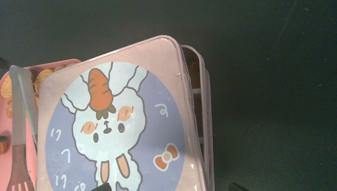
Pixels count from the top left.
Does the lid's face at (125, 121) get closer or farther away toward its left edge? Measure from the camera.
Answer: farther away
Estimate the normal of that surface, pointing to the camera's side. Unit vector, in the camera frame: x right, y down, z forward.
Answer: x=-0.35, y=-0.15, z=-0.92
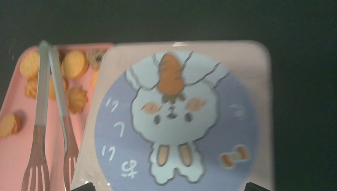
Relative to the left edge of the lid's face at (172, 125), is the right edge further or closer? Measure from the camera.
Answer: closer
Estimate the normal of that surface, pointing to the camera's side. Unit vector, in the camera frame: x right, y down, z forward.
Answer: x=-0.17, y=-0.27, z=-0.95
